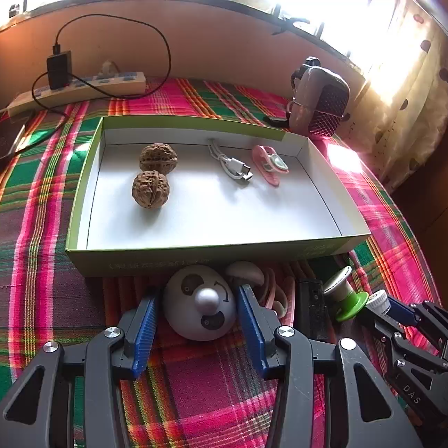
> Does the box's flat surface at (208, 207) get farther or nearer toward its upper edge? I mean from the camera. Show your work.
Normal (right, down, forward): x=0.29, y=-0.57, z=-0.77
Result: Farther.
